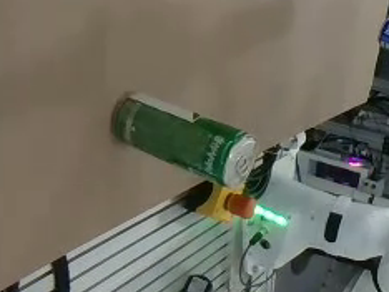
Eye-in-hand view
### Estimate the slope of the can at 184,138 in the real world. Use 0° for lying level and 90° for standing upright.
88°.

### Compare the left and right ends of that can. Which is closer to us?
The right end.

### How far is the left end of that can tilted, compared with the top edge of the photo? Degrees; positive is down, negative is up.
-21

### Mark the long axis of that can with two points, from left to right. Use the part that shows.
115,111 and 253,164

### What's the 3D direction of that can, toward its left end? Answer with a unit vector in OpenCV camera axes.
x=-0.81, y=-0.31, z=0.50

